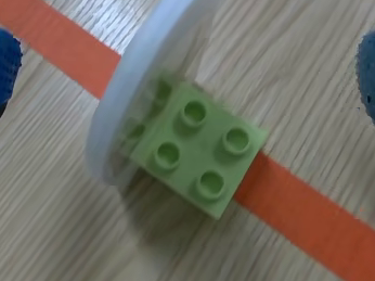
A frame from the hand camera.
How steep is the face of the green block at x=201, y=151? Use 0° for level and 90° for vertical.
6°
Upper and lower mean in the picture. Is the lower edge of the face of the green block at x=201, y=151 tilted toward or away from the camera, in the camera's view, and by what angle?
toward the camera by 1°
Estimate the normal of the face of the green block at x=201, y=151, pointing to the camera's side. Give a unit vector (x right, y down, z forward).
(-0.02, -0.03, -1.00)
